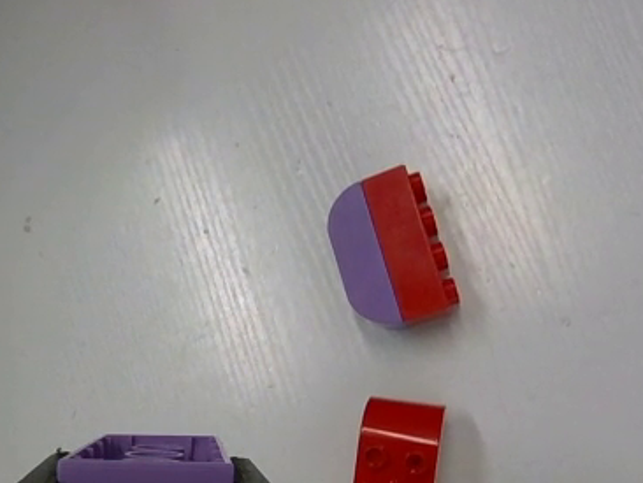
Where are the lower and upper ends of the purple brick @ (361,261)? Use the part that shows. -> (383,331) and (338,190)
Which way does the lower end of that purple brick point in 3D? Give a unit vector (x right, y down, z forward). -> (0.31, 0.92, -0.24)
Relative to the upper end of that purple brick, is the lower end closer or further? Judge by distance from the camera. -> Closer
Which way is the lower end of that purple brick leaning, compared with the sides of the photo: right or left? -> Right
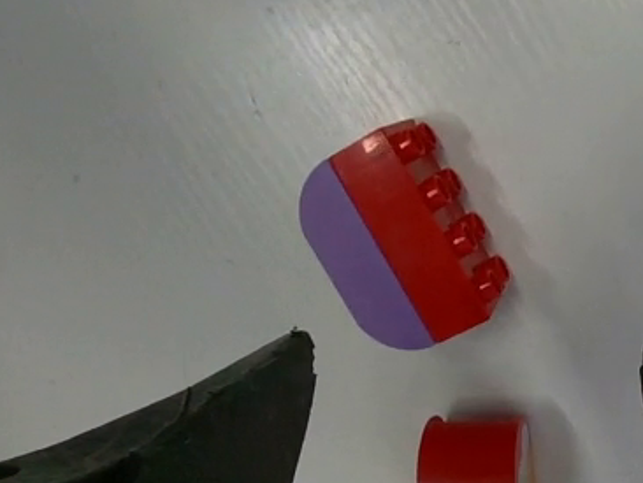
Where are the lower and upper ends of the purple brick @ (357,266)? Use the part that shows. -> (410,358) and (303,172)
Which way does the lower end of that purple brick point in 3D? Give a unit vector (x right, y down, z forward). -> (0.49, 0.87, 0.05)
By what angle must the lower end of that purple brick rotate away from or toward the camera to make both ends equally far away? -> Turn it 6° toward the camera
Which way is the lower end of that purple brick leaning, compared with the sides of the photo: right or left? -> Right
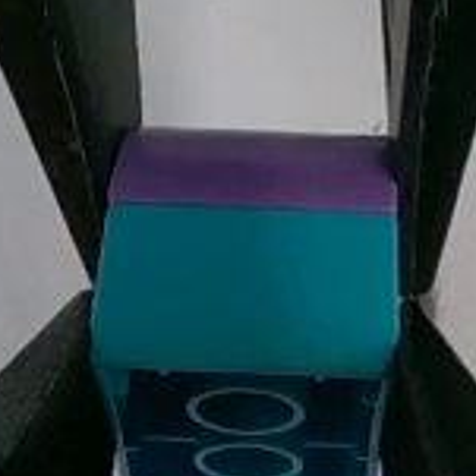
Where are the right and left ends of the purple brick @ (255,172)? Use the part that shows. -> (396,176) and (112,167)
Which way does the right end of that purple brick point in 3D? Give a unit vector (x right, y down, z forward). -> (1.00, 0.04, -0.07)
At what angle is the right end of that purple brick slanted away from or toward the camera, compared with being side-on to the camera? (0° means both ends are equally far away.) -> 3° toward the camera
